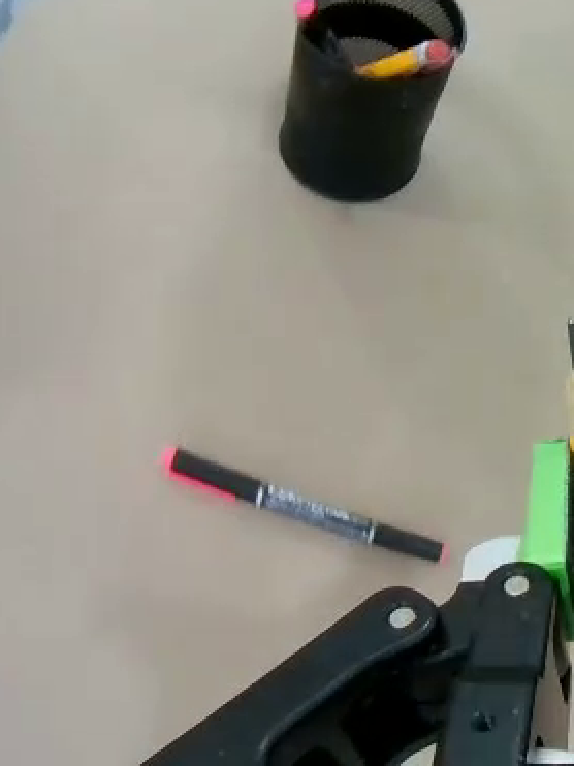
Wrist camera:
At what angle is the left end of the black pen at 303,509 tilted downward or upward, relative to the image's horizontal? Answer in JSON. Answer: {"direction": "up", "degrees": 19}
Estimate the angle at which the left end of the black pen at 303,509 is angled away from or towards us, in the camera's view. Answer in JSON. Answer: {"direction": "away", "degrees": 2}
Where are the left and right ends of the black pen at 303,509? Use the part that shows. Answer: 164,457 and 444,553
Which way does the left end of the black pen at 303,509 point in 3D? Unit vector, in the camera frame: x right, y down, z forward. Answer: x=-0.94, y=-0.33, z=0.10
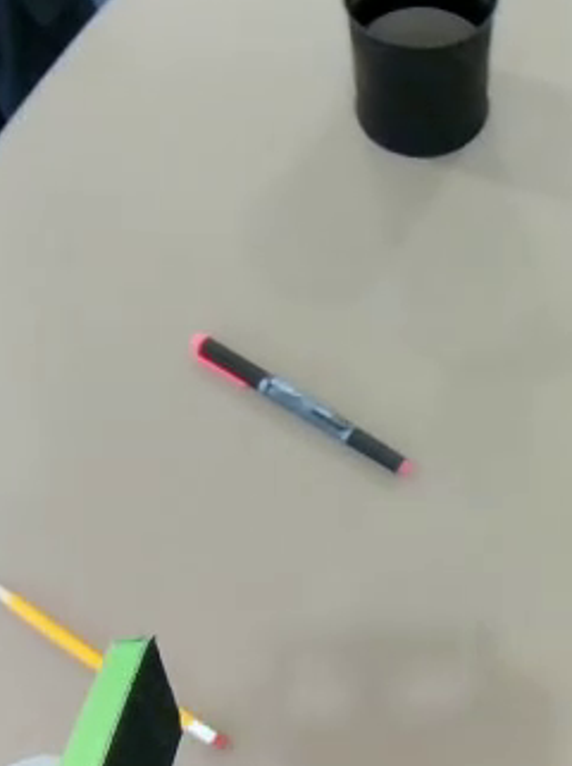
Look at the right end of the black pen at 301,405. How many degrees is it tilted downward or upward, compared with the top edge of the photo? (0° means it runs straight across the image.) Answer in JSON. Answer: {"direction": "down", "degrees": 31}
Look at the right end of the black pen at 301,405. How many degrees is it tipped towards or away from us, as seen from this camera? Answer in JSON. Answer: {"direction": "towards", "degrees": 16}
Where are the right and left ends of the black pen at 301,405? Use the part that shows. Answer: 411,470 and 191,340
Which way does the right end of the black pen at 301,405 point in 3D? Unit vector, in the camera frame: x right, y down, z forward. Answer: x=0.82, y=0.48, z=-0.30
